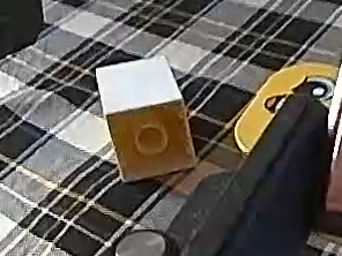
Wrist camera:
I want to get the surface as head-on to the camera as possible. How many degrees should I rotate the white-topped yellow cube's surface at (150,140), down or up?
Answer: Turn it up by 26 degrees
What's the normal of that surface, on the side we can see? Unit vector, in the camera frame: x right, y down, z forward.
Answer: [0.16, 0.43, -0.89]
